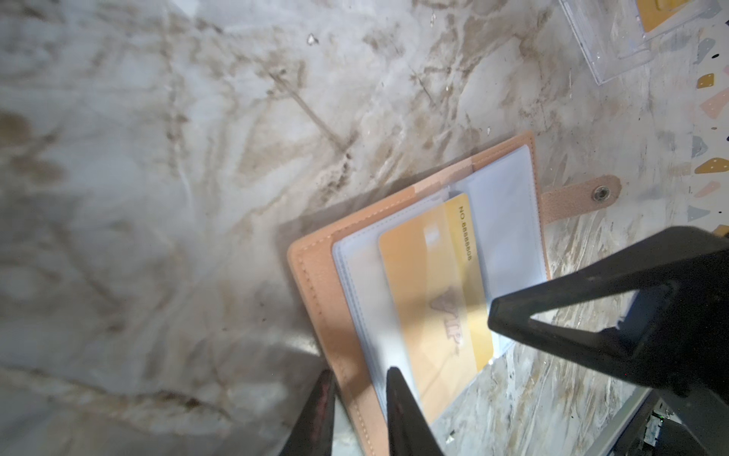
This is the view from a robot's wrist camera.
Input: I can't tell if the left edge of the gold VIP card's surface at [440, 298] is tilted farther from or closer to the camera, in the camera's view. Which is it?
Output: closer
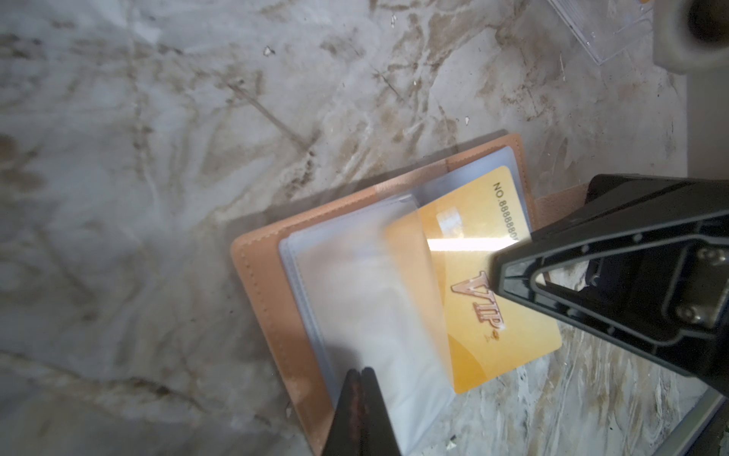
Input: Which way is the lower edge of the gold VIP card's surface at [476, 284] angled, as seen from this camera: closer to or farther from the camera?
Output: farther
